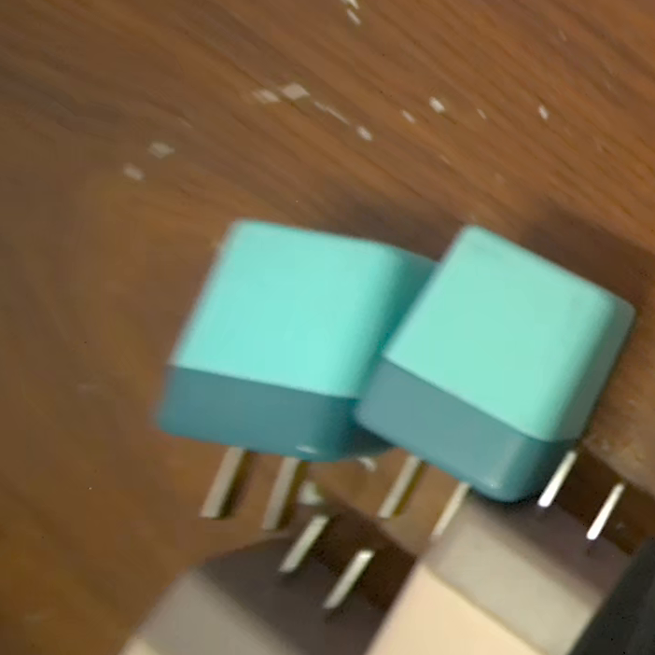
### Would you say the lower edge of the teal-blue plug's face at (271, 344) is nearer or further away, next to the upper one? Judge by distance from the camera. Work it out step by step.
Normal (right, down, forward): x=-0.53, y=-0.13, z=-0.84
Result: nearer

